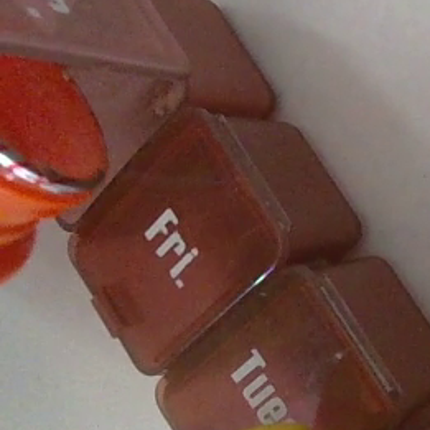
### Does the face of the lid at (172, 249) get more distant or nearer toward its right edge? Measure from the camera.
Nearer

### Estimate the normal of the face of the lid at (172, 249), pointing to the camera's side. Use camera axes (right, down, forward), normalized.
x=-0.66, y=0.07, z=-0.75

